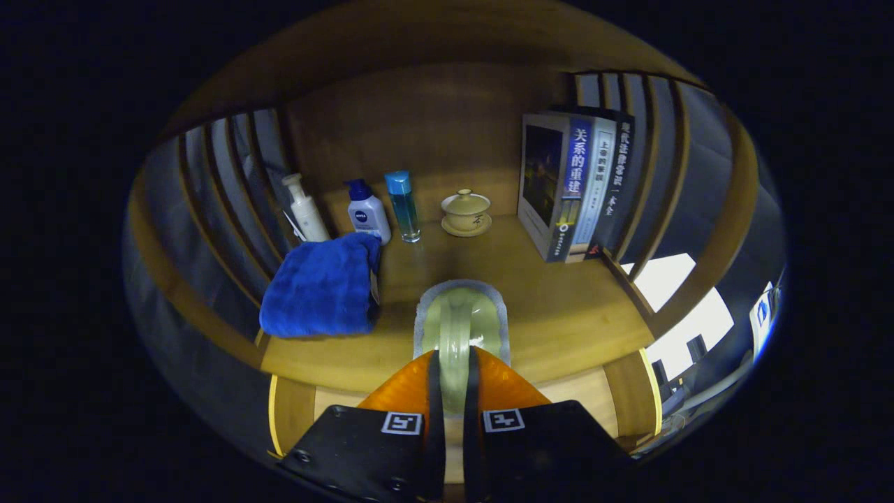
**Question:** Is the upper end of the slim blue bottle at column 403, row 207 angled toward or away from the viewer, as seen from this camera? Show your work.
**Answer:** Ends: upper column 394, row 171; lower column 413, row 243
Axis, lower to upper (right, down, forward): (-0.09, -0.70, -0.71)
Result: toward

